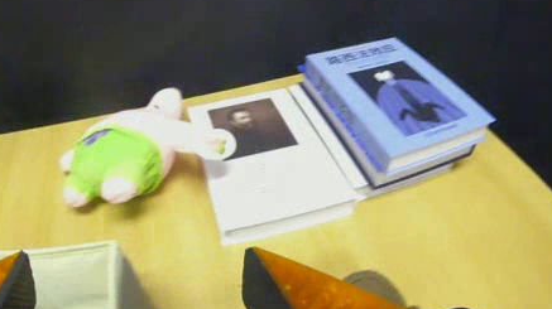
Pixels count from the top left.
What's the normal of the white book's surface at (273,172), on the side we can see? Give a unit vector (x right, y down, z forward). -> (0.03, -0.72, -0.69)
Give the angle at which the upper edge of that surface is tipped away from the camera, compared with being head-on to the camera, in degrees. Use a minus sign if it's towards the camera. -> 43
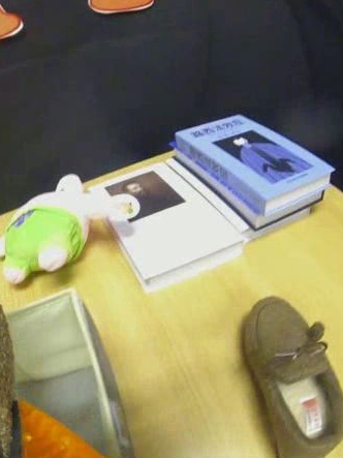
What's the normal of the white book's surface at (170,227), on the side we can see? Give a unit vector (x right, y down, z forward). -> (-0.04, -0.74, -0.67)
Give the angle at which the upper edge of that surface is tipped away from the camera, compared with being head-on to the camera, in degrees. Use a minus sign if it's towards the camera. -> 48
